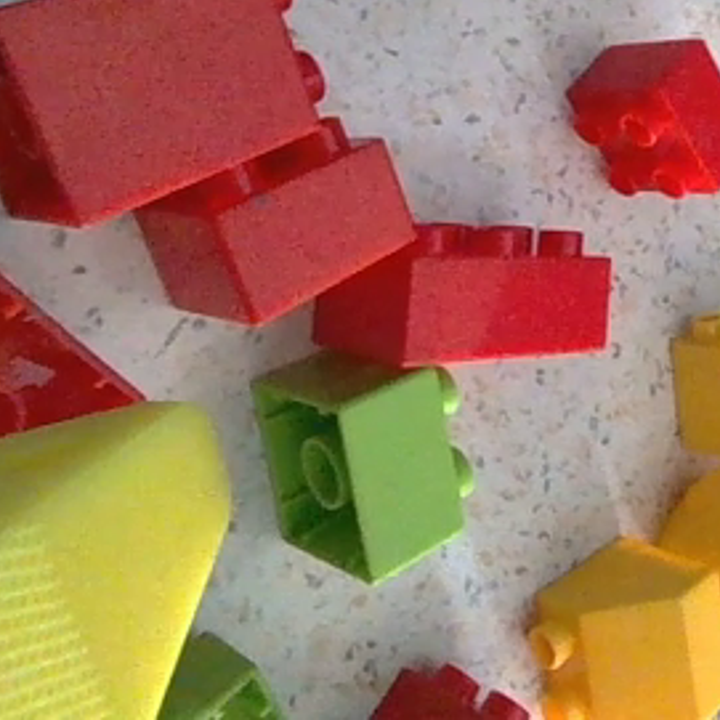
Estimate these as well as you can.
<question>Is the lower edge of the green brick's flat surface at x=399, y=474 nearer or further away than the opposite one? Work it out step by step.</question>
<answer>Normal (right, down, forward): (0.46, 0.16, -0.87)
Result: further away</answer>
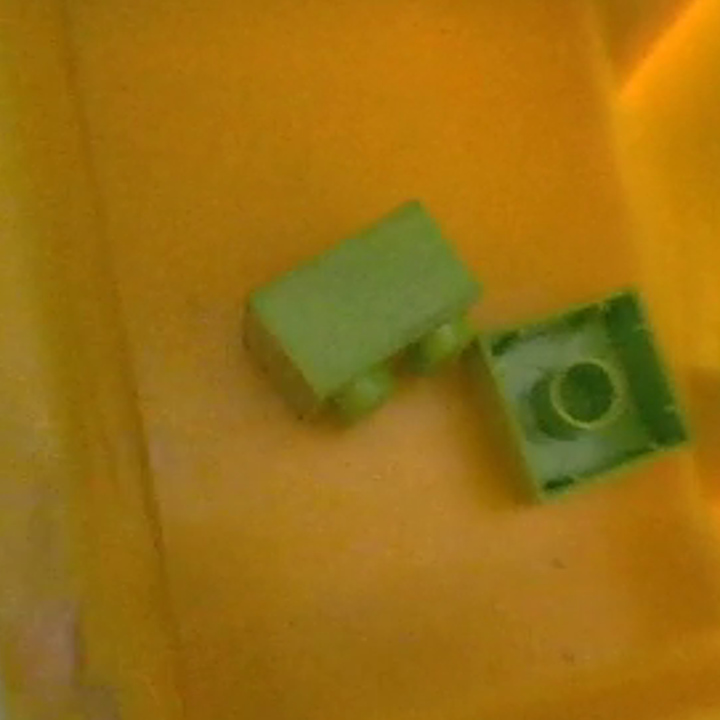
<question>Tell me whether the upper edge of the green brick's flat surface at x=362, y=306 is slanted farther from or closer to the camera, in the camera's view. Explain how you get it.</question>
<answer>Normal (right, down, forward): (0.09, -0.15, -0.98)
Result: farther</answer>
